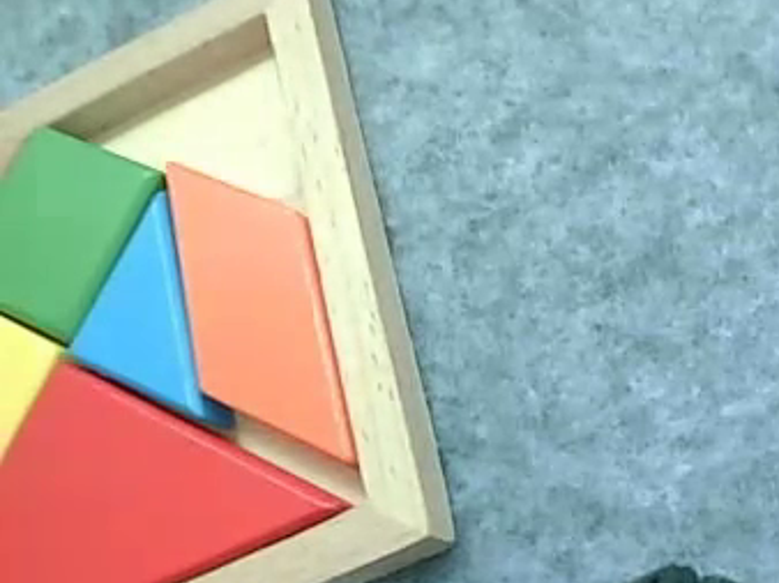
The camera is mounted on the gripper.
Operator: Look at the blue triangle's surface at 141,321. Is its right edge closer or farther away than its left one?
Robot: Closer.
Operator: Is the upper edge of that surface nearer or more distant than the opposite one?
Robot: More distant.
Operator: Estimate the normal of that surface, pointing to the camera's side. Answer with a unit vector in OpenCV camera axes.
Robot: [-0.55, -0.35, -0.76]
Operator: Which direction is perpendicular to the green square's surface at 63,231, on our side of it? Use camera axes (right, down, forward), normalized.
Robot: [-0.54, -0.35, -0.77]
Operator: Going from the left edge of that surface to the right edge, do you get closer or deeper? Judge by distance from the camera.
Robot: Closer.
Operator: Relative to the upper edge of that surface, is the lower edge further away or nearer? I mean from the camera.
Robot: Nearer.
